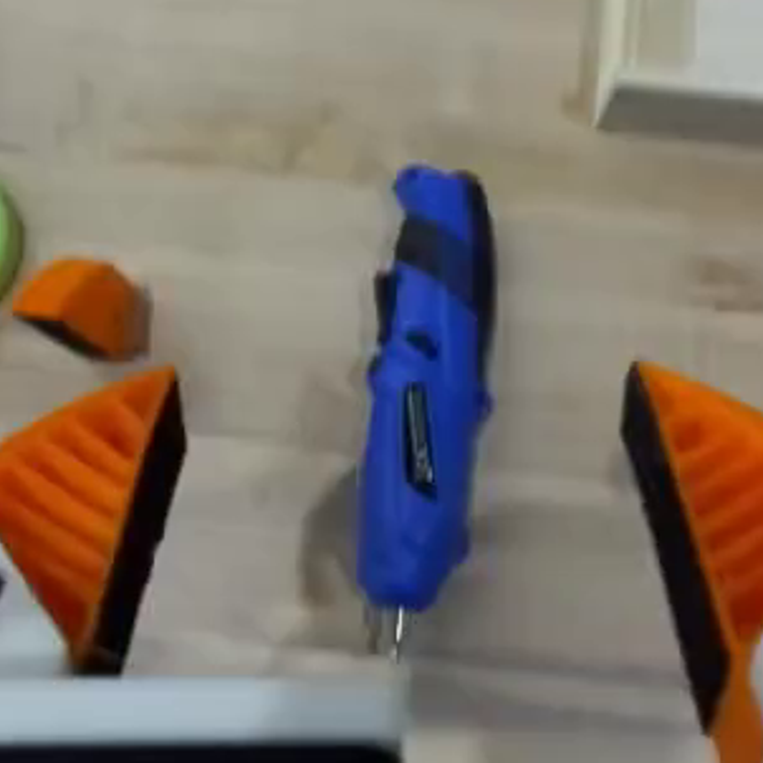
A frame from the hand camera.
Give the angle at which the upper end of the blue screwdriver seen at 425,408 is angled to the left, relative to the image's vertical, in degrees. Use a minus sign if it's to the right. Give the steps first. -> Ends: upper 448,169; lower 401,656
Result: -6
